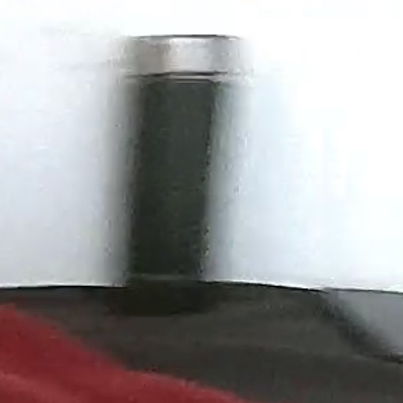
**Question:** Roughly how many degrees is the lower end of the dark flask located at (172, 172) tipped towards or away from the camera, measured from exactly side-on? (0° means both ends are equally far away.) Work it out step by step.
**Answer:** Ends: lower (160, 312); upper (187, 34)
Axis, upper to lower (right, down, forward): (-0.07, 0.99, 0.10)
Result: 4 degrees away from the camera

